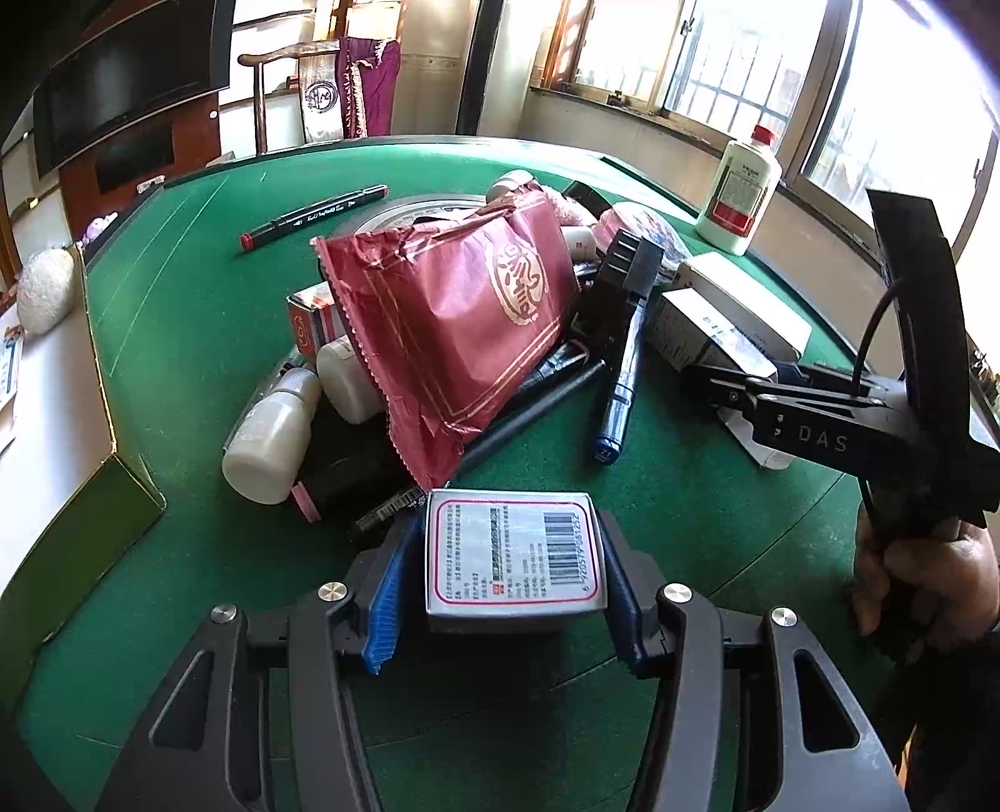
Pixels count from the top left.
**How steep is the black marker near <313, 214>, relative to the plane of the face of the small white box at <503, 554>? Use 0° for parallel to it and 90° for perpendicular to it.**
1 degree.

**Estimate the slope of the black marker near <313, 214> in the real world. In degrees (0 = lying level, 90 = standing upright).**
0 degrees.

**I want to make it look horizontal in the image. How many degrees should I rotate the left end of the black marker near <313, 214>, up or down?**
Turn it 21 degrees up.

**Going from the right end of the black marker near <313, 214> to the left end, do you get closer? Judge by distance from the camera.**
Yes.

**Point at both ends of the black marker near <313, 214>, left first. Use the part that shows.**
<241, 245> and <388, 189>

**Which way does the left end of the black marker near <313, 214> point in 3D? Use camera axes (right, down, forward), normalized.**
x=-0.57, y=0.55, z=-0.60

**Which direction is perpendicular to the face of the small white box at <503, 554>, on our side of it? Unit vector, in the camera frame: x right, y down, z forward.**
x=0.10, y=-0.68, z=-0.73

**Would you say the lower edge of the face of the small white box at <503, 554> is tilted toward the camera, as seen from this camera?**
Yes.

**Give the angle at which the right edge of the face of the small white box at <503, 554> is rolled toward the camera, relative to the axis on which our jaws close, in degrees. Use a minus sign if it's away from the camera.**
-5

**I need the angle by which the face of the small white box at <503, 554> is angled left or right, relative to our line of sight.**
6 degrees right.

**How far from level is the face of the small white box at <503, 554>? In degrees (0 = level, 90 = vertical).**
5 degrees.

